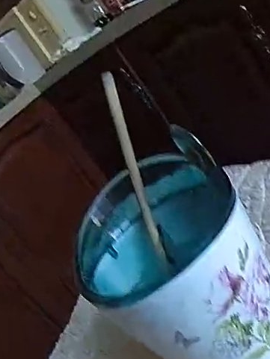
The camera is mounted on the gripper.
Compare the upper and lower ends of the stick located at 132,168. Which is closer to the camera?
lower
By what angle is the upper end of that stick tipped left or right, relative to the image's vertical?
17 deg left
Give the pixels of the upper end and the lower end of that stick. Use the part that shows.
105,71 and 163,265
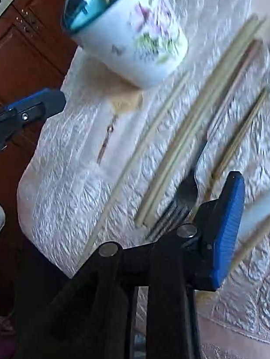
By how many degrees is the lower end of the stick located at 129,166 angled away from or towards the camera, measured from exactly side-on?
4 deg away
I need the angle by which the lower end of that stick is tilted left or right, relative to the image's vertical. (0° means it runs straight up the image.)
30 deg left
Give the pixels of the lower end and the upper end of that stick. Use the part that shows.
81,264 and 190,72
